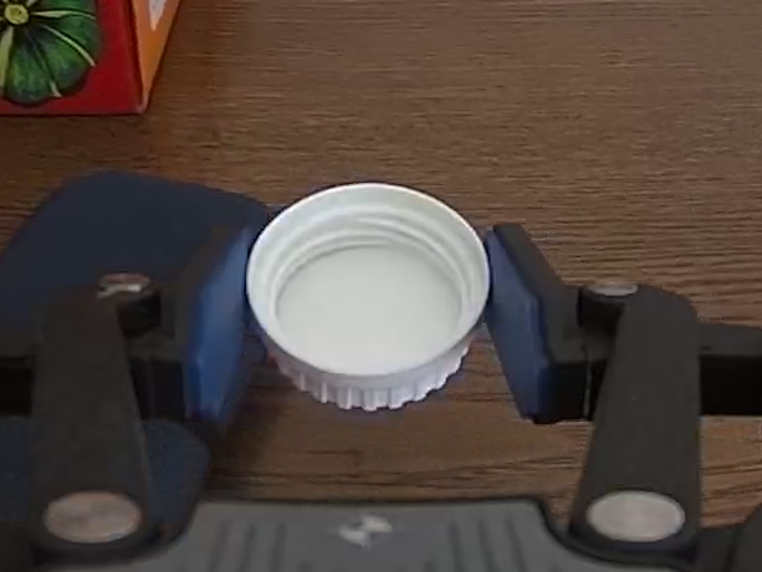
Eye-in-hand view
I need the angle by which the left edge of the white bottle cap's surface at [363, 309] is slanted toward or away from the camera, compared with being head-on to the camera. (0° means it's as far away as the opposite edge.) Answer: away by 4°
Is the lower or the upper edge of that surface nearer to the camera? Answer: lower
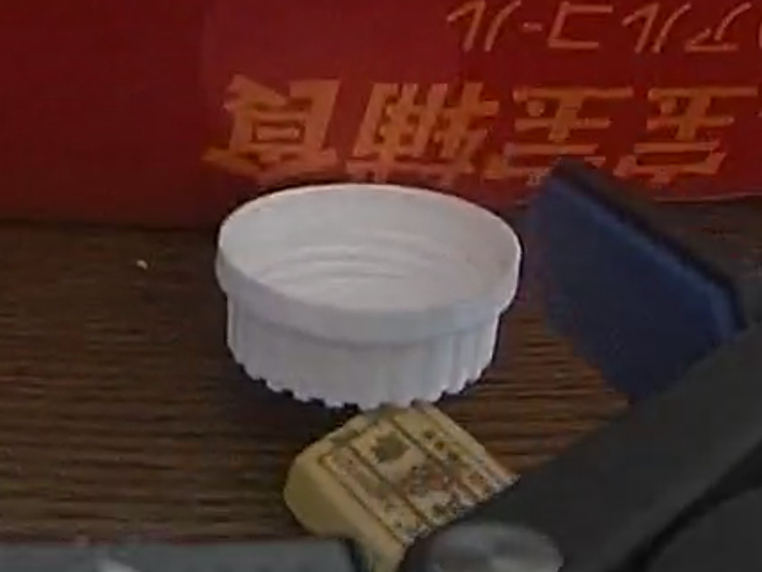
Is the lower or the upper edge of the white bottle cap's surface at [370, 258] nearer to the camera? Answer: lower
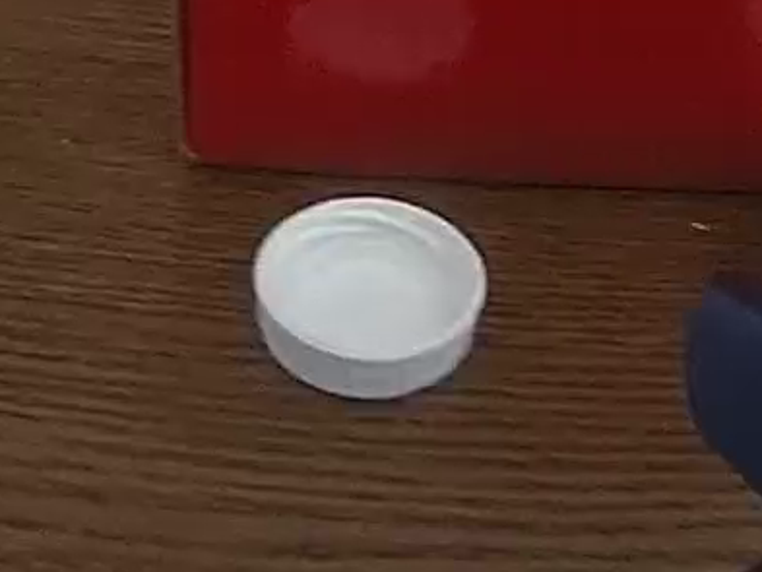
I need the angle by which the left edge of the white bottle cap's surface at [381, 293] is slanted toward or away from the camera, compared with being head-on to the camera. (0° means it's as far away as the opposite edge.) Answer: toward by 1°
